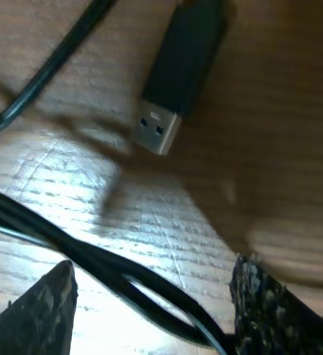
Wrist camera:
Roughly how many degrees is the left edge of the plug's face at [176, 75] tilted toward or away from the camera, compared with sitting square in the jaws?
Away by 3°.
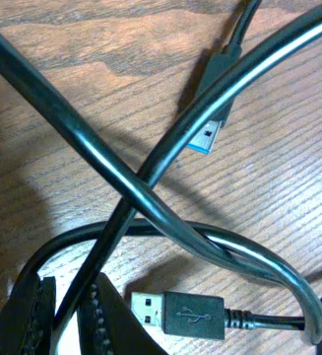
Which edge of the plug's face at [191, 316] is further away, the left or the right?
Right.
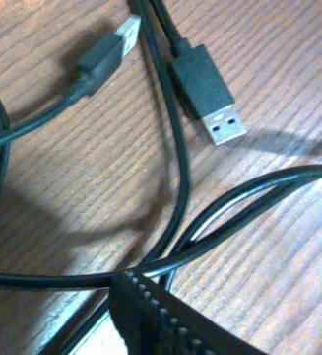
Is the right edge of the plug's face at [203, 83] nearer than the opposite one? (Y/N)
N
